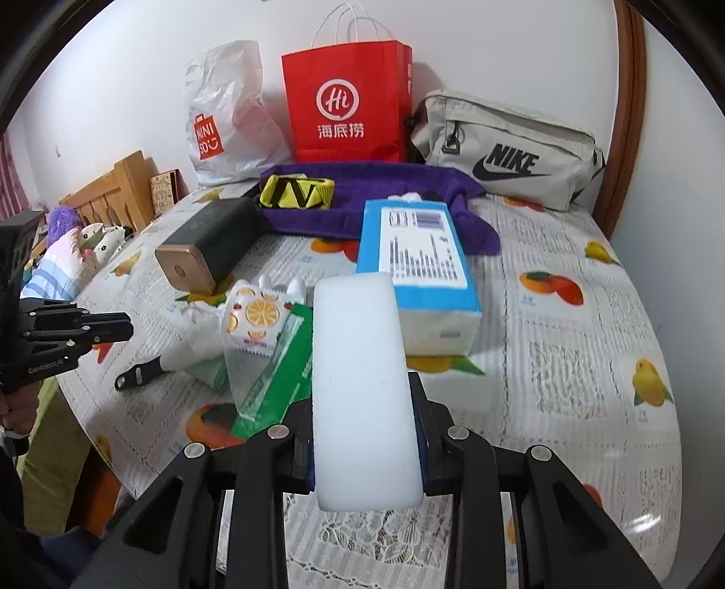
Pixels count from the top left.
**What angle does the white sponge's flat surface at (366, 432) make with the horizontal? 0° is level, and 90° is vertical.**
6°

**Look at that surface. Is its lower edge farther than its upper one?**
Nope

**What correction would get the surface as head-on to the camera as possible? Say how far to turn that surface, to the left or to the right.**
0°

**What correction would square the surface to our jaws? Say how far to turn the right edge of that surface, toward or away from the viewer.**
0°

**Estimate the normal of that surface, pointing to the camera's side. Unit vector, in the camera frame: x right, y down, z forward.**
[-0.01, -0.65, -0.76]

